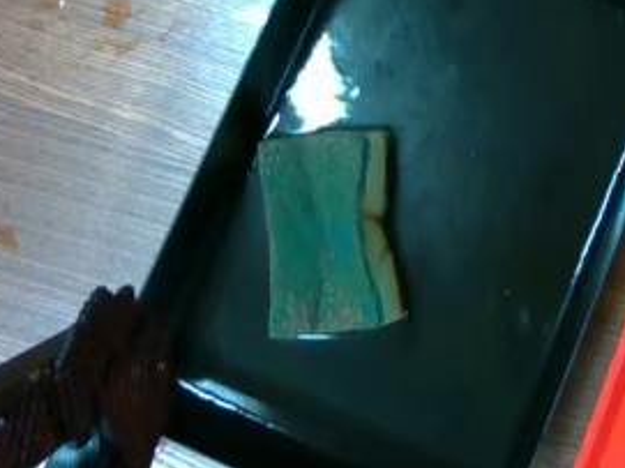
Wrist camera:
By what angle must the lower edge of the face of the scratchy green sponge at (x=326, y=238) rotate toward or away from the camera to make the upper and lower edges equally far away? turn it 6 degrees toward the camera
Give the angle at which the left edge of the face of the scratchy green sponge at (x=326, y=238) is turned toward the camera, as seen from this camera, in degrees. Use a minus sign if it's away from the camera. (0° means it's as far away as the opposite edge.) -14
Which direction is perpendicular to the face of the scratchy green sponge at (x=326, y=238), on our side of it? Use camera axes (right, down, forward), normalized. [-0.25, 0.10, -0.96]
